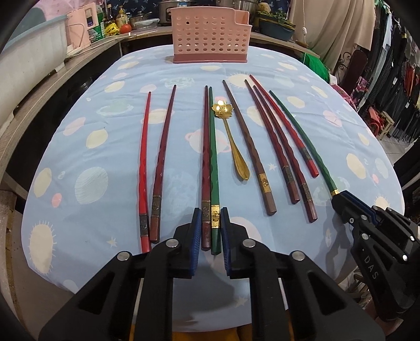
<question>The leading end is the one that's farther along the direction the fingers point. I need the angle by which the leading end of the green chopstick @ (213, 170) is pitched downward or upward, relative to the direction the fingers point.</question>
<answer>Upward by 41 degrees</answer>
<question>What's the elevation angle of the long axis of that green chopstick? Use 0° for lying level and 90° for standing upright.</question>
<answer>1 degree</answer>
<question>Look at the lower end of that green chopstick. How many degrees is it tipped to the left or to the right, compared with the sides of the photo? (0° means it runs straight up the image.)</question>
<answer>To the right by 2 degrees</answer>
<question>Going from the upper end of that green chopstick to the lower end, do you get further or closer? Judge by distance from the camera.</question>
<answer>Closer</answer>
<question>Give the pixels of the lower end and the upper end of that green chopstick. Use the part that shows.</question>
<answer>(216, 254) and (210, 86)</answer>
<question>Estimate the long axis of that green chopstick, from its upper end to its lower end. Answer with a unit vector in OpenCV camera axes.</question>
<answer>(0.02, 0.84, -0.55)</answer>
